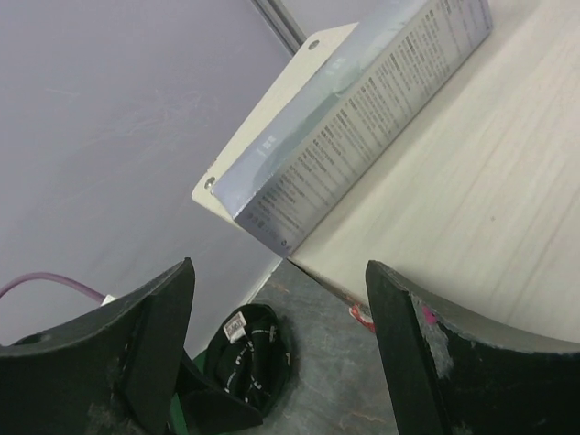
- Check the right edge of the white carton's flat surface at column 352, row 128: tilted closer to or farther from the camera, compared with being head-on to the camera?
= Farther
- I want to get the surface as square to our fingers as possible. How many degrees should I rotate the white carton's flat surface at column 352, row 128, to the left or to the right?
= Turn it 28° left
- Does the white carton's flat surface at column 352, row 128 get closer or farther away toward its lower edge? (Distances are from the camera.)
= Farther away
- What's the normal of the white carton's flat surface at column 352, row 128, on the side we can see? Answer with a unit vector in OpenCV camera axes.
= x=0.47, y=0.43, z=-0.77
